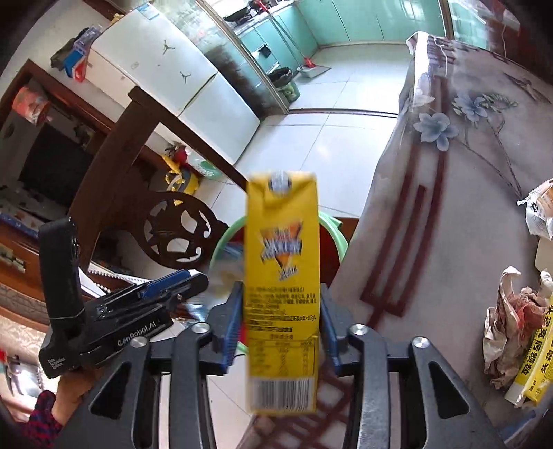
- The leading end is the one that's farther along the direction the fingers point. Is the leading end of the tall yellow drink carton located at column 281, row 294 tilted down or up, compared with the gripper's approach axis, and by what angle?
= 65° up
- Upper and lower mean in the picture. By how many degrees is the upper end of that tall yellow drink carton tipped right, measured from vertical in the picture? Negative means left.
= 1
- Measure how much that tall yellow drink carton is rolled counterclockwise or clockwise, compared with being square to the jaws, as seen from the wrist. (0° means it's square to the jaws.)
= 1° clockwise
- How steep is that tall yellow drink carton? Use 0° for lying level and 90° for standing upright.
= 11°
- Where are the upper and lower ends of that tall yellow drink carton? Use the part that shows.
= column 282, row 172 and column 279, row 414
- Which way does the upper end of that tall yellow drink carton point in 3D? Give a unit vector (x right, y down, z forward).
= (0.01, -0.98, 0.22)
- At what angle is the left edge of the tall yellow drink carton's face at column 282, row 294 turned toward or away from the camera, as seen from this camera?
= 4° away
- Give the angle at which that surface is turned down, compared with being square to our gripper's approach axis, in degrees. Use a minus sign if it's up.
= -25
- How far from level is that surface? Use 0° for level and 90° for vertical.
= 26°
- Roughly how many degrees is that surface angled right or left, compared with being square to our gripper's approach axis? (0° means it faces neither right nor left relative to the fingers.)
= 6° left
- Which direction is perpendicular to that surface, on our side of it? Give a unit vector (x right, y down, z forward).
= (-0.10, -0.22, -0.97)
